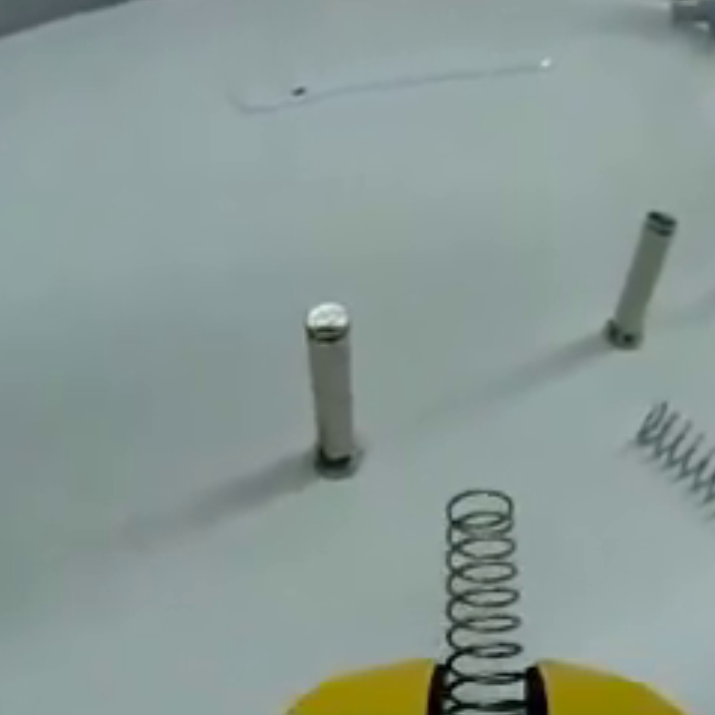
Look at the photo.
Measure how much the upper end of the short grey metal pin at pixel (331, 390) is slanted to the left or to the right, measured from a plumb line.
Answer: right by 1 degree
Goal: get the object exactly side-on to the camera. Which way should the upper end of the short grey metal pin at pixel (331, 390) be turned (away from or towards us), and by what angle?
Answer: turn it away from us by 47 degrees
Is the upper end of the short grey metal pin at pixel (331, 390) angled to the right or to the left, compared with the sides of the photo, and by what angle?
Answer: left by 4 degrees
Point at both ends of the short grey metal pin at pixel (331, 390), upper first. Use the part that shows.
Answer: (326, 303) and (339, 477)
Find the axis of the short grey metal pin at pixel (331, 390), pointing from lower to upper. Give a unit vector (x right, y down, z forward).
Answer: (-0.02, -0.73, -0.69)
